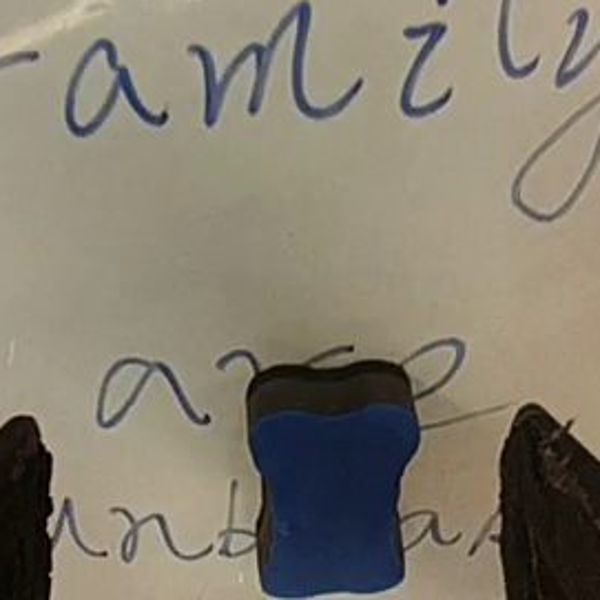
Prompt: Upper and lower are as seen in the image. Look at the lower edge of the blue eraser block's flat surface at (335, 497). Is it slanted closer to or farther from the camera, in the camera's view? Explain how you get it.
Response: Normal (right, down, forward): [0.07, 0.51, -0.86]
Result: farther

